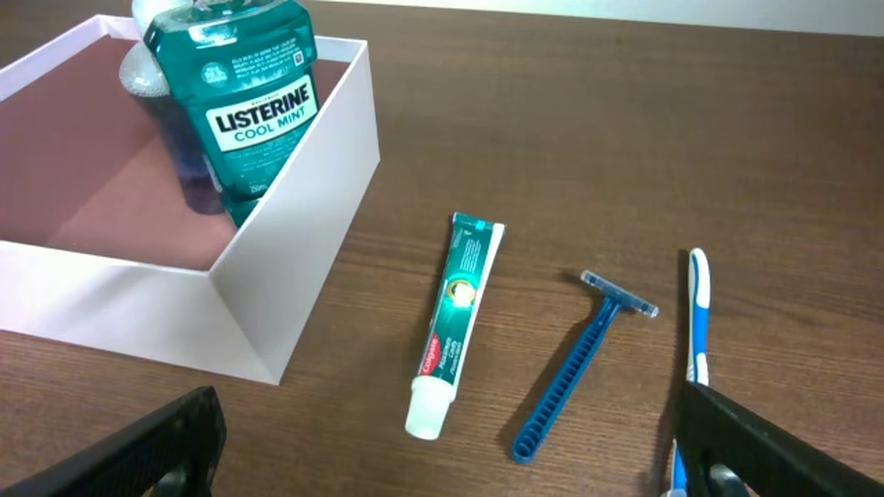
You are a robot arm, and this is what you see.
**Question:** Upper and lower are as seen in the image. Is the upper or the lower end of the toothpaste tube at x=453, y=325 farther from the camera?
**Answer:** Upper

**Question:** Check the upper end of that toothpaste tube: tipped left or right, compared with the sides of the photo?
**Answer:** Right

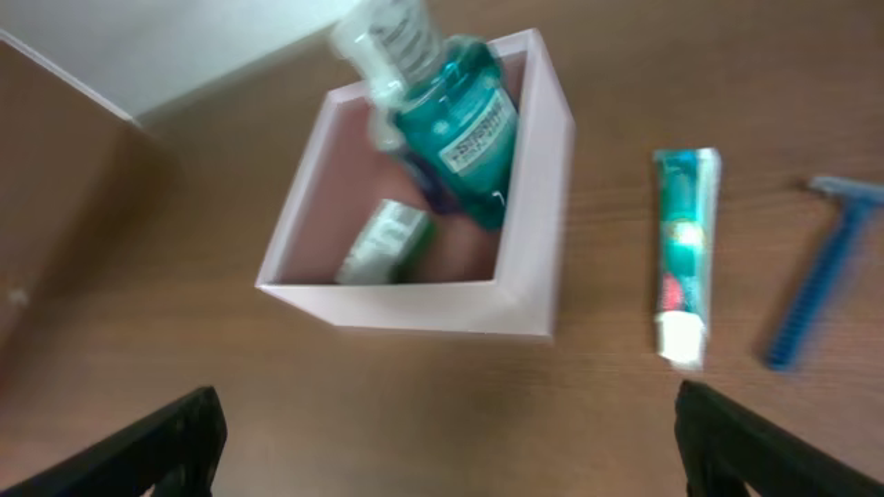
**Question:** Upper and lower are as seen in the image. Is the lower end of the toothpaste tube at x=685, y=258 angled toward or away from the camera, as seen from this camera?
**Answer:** Toward

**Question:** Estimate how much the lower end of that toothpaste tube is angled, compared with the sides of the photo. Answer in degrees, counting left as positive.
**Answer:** 2

